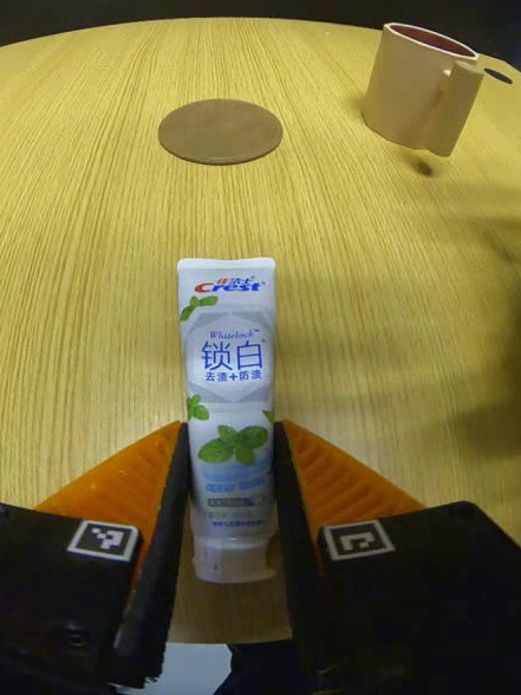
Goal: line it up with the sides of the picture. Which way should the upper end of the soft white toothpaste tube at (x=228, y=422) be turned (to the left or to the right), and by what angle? turn it 1° to the right
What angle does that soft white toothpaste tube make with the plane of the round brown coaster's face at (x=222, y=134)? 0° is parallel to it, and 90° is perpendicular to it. 20°
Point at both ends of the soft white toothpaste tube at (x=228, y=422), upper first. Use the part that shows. (x=226, y=258) and (x=233, y=582)
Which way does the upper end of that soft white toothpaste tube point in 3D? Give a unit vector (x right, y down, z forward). x=-0.02, y=-1.00, z=-0.04
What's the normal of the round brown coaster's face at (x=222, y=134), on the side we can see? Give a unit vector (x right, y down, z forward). x=0.10, y=-0.30, z=-0.95
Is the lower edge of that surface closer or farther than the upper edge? closer
